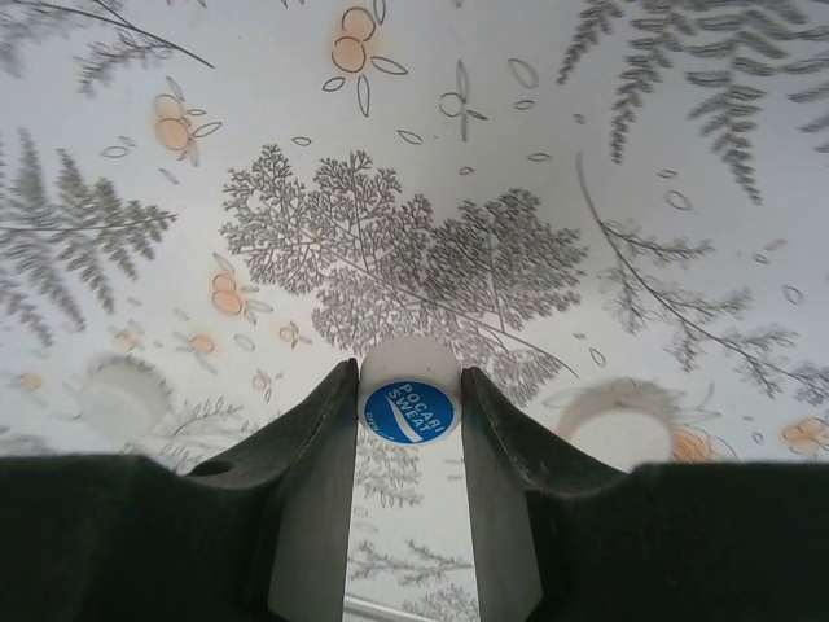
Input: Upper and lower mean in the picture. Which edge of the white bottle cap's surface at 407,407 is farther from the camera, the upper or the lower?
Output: Lower.
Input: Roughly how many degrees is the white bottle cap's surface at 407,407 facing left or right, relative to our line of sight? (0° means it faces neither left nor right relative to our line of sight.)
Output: 0 deg.
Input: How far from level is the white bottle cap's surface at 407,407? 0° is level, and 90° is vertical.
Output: 7 deg.
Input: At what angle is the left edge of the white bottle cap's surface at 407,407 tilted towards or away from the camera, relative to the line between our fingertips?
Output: Towards by 1 deg.
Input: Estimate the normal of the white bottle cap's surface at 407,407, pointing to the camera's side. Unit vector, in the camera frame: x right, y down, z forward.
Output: [0.01, 0.54, -0.84]
